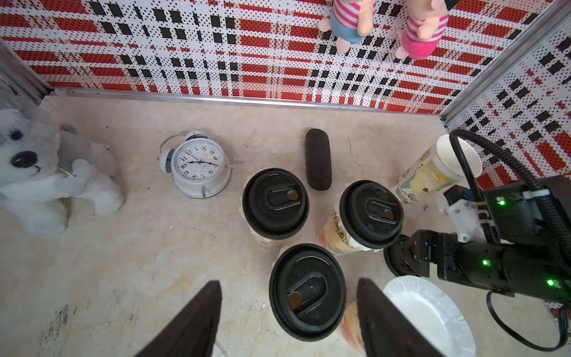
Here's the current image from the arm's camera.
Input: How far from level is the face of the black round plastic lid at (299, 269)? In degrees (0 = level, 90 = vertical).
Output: 4°
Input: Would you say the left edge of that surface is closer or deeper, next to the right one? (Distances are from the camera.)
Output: closer
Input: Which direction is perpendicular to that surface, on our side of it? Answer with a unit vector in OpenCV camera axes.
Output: x=0.20, y=-0.43, z=-0.88
